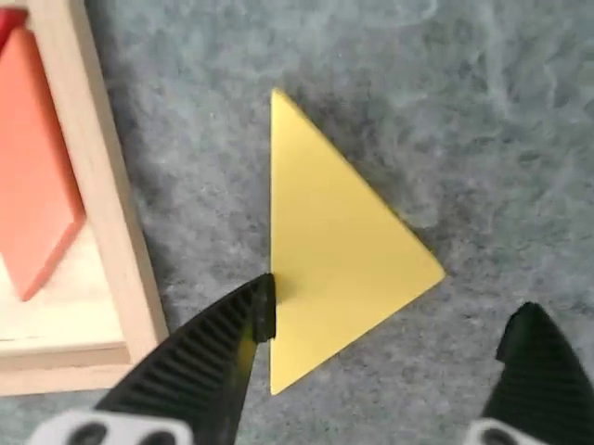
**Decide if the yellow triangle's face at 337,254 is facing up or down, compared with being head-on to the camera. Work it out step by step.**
Normal (right, down, forward): (-0.03, 0.35, -0.94)
Result: Down.

